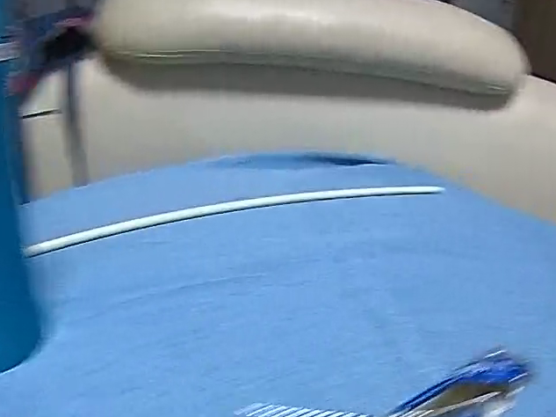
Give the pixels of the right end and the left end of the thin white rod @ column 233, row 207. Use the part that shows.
column 443, row 190 and column 26, row 253
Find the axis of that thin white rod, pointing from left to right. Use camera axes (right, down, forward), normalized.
x=0.84, y=-0.11, z=0.53
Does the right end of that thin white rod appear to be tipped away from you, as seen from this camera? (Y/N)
Y
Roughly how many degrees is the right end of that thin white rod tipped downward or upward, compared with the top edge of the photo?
Upward by 9°
